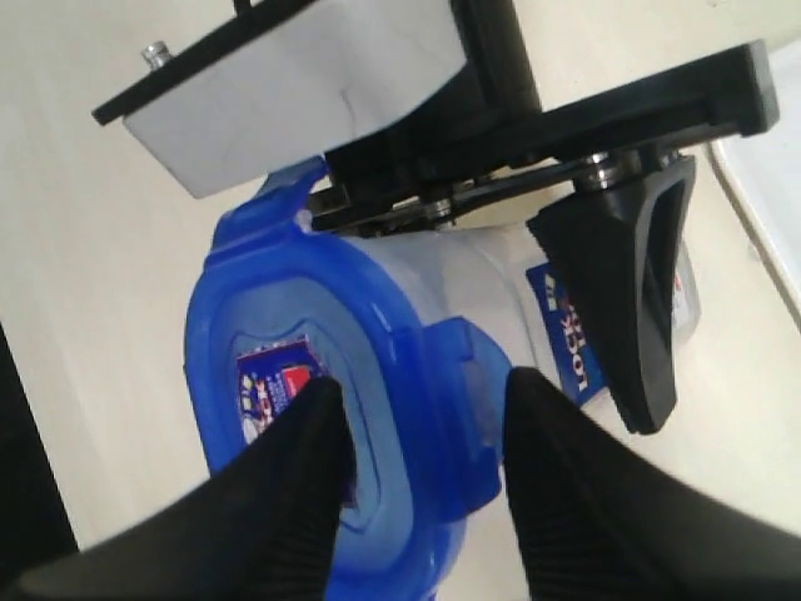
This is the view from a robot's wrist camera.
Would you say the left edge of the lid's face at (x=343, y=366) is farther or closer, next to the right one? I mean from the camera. farther
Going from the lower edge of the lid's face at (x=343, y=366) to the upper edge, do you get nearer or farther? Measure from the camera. nearer
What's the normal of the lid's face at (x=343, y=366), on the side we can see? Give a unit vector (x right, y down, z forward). (-0.61, 0.17, -0.78)
